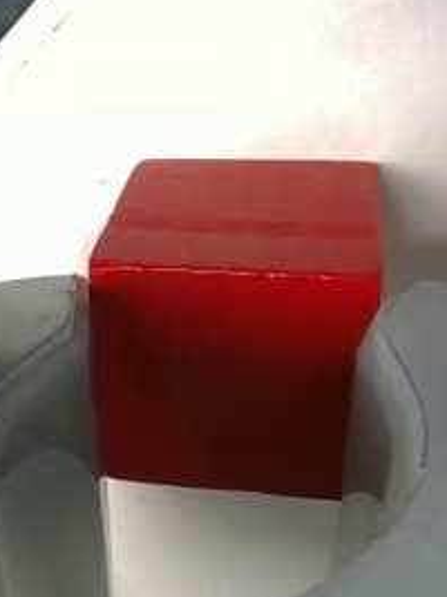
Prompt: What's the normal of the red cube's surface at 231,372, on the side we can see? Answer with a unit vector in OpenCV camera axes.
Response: (-0.12, 0.45, -0.89)

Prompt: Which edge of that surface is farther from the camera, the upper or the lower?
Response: Lower.

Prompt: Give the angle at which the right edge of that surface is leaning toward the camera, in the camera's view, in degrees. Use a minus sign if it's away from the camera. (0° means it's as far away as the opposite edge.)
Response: 8

